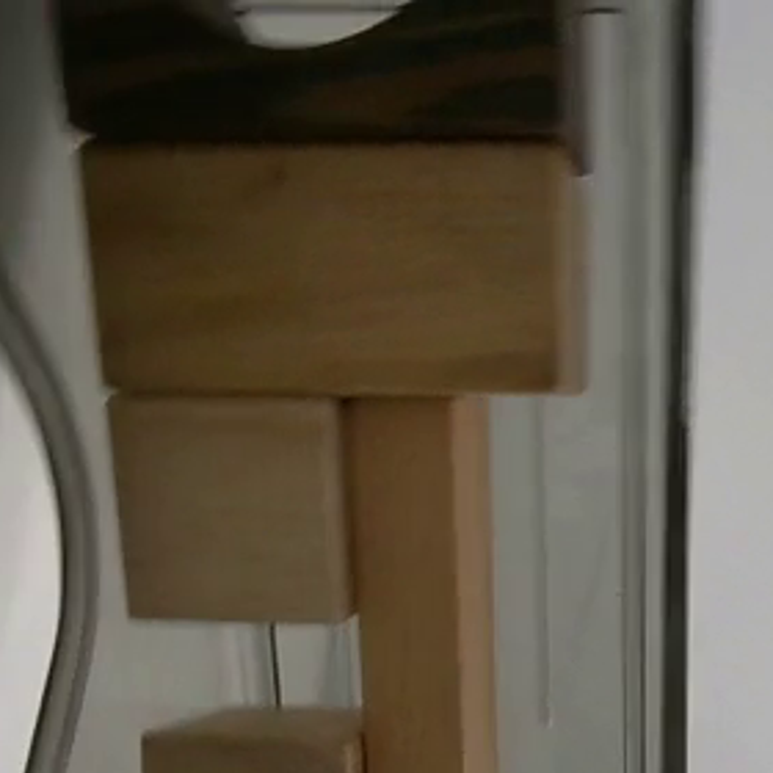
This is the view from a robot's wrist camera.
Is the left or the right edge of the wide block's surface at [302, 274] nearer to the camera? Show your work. Normal (right, down, forward): [-0.21, 0.01, -0.98]
Result: right
